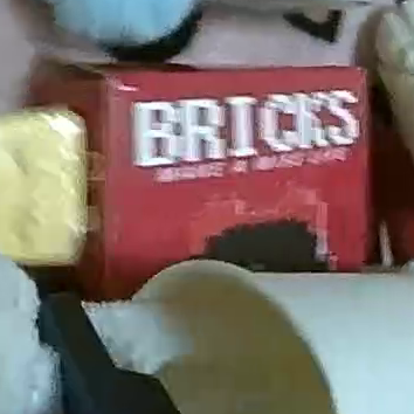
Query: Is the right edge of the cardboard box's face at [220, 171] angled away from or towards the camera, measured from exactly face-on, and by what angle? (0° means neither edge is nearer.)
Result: away by 39 deg
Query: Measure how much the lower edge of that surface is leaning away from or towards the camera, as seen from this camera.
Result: away by 6 deg
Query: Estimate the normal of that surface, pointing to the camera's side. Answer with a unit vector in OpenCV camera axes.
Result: (0.61, 0.13, -0.78)
